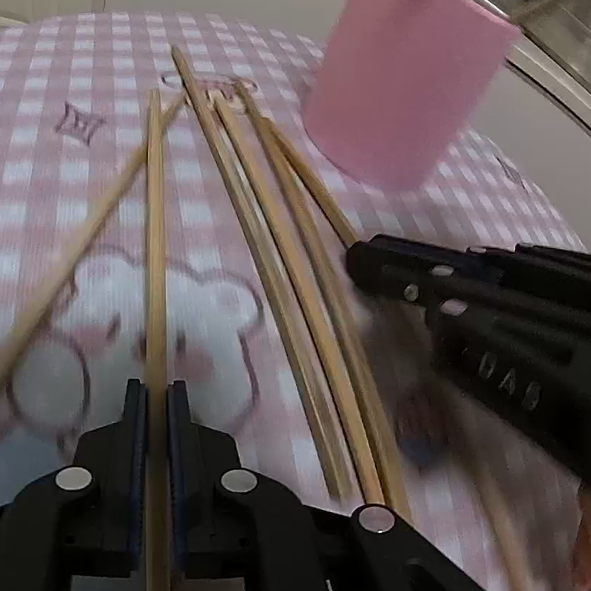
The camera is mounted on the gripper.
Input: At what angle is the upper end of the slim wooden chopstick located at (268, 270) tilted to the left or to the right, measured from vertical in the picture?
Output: 21° left
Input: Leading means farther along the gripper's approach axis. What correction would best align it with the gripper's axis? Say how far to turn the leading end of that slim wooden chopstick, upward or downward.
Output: turn it 43° down
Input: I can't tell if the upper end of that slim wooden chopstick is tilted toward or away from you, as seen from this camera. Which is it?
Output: away
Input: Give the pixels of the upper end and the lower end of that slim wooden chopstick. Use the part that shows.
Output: (172, 47) and (343, 499)
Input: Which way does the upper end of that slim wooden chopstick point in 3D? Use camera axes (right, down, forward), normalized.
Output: x=-0.33, y=-0.85, z=0.42
